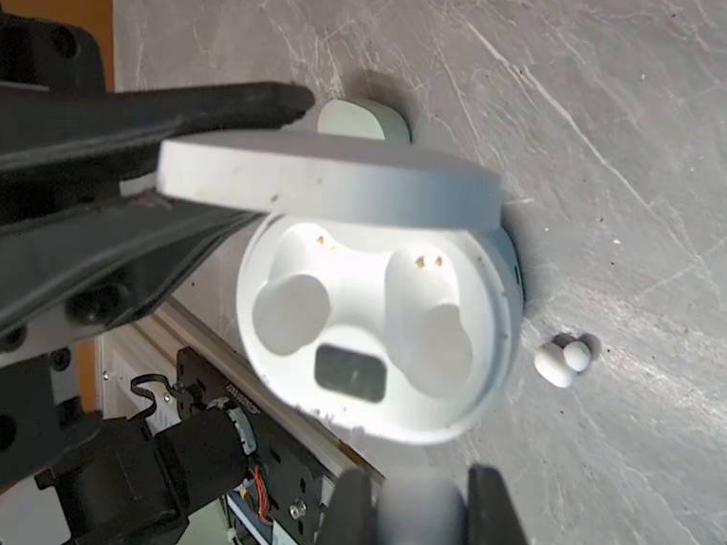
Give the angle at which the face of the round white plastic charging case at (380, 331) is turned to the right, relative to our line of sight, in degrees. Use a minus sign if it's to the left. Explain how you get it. Normal (right, down, forward): [-0.48, 0.02, -0.88]
Result: -27
